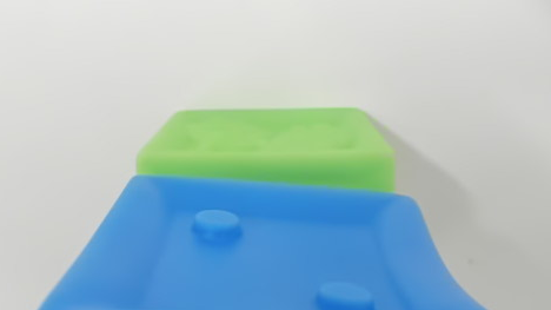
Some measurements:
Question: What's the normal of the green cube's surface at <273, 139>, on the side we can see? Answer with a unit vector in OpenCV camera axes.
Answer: [0.00, -0.97, -0.24]

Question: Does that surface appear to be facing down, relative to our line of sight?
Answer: No.

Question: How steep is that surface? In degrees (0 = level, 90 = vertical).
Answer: 90 deg.

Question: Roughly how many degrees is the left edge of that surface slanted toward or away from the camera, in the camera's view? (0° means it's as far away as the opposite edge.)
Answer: 0 deg.

